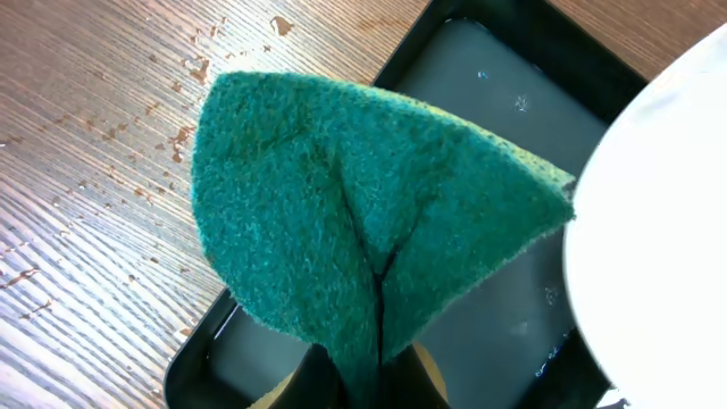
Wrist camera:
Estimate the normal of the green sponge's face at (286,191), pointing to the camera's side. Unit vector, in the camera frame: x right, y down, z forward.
(-0.09, 0.07, -0.99)
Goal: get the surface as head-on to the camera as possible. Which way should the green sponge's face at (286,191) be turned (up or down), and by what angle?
turn it 2° up
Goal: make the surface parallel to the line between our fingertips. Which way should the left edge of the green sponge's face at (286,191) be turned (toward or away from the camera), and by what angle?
turn it 5° toward the camera
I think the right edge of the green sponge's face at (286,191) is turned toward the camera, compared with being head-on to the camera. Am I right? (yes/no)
yes
